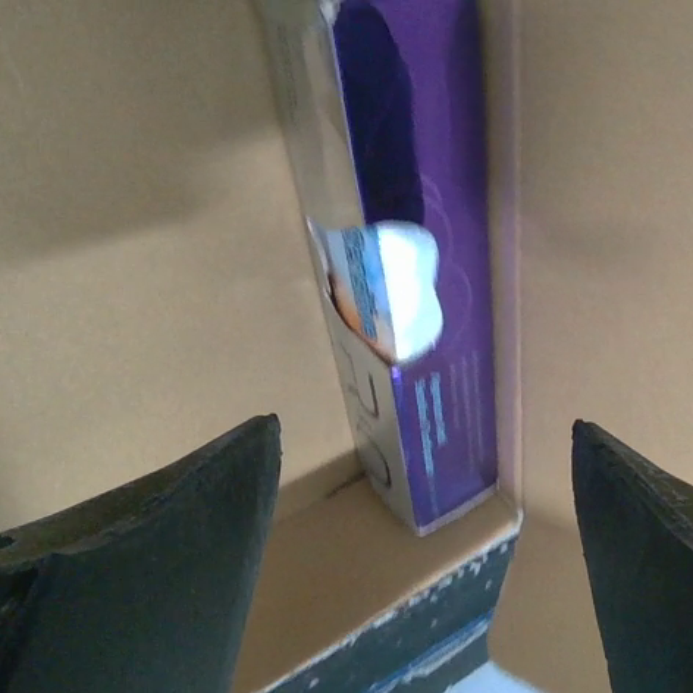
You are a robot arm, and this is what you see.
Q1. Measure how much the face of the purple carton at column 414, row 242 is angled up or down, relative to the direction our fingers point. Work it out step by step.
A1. Normal (right, down, forward): x=0.42, y=0.48, z=-0.77
Fingers: x=0.11, y=-0.77, z=0.63
Result: Up by 15°.

